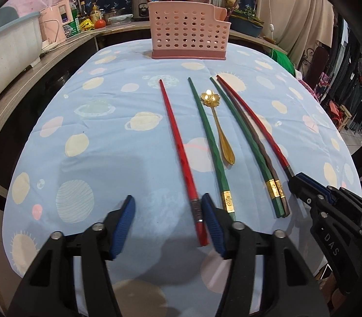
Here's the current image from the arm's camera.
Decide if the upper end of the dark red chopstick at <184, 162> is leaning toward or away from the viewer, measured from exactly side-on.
away
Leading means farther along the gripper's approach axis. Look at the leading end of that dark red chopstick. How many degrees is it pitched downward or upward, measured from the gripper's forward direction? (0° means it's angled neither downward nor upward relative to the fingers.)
up by 42°
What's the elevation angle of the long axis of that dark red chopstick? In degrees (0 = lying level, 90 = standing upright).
0°
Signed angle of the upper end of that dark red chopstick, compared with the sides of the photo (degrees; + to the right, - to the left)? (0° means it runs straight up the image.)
-15
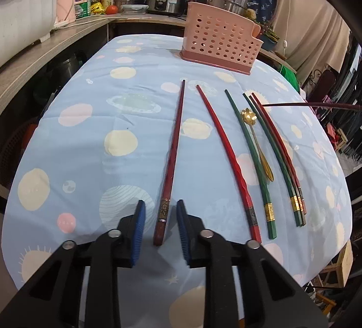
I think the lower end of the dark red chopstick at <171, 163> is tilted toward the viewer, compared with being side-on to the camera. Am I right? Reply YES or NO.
YES
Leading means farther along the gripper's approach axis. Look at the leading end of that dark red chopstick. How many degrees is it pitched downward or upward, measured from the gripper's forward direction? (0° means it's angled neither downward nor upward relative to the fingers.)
up by 44°
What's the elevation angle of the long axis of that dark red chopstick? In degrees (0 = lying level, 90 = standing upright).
0°
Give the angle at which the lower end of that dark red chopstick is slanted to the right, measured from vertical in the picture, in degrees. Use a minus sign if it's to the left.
-9
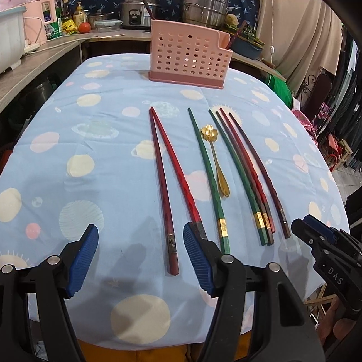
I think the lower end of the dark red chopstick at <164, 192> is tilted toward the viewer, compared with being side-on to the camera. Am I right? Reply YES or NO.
YES
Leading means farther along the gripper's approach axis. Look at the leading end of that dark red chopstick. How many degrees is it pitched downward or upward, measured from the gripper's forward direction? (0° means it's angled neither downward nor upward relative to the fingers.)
up by 42°
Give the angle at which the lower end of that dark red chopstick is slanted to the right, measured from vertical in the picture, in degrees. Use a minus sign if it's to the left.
9
